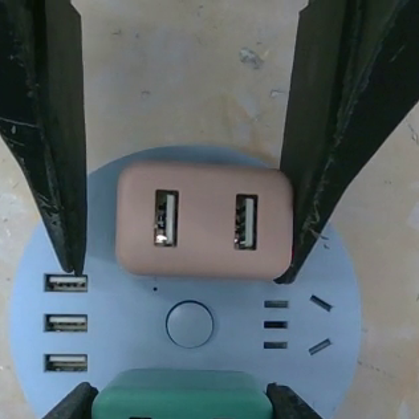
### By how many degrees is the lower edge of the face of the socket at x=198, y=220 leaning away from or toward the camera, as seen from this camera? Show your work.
Normal (right, down, forward): [0.07, -0.15, -0.99]
Result: toward the camera by 8 deg

